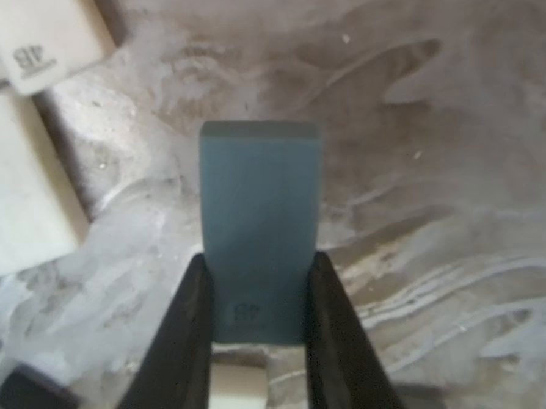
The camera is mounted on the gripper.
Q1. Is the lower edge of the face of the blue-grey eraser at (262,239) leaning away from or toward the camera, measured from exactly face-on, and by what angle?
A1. away by 35 degrees

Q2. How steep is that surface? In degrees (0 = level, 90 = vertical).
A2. 5 degrees

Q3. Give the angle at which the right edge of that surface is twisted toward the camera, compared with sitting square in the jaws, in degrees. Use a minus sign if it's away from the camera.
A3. 0

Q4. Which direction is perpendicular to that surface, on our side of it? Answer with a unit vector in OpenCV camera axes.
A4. (0.01, 0.52, -0.85)

